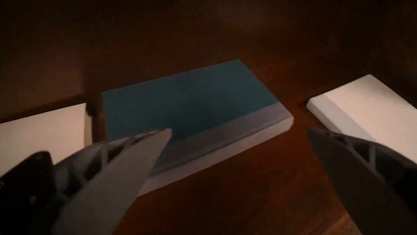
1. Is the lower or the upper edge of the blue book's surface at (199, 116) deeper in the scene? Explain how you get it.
Normal (right, down, forward): (0.02, -0.63, -0.78)
Result: upper
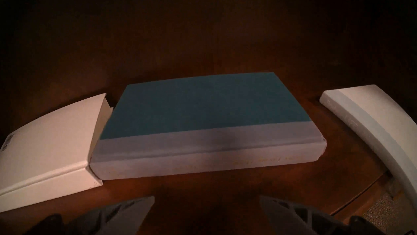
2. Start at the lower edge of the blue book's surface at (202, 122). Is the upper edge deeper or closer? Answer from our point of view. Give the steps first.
Normal (right, down, forward): (-0.04, -0.79, -0.62)
Result: deeper
